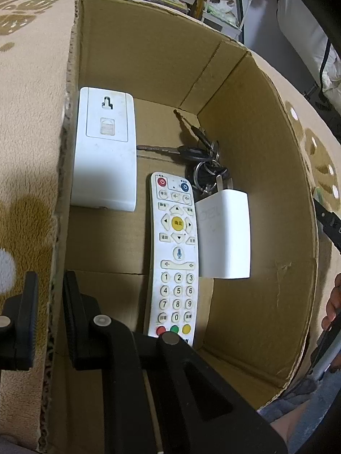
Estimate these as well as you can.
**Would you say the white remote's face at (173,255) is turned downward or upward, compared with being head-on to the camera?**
up

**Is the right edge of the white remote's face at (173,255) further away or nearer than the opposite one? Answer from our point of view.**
further away

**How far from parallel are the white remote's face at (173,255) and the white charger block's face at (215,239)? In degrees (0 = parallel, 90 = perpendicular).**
74 degrees

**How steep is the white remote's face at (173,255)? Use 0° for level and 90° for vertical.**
5 degrees

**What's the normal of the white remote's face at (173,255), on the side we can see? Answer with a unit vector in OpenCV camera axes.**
[0.42, -0.26, -0.87]

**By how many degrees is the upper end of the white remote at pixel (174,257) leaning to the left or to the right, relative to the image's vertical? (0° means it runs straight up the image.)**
0 degrees

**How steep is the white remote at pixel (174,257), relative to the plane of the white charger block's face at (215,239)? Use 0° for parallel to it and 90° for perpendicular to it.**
2 degrees

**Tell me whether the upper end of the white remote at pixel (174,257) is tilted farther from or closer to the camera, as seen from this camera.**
farther

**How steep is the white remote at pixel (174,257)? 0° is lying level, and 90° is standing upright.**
4 degrees

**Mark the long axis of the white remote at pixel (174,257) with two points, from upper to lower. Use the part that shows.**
(168,170) and (168,345)

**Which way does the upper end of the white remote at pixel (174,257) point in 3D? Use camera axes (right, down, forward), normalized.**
[-0.06, -0.96, 0.26]

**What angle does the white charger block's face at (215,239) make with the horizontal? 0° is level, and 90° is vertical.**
70 degrees

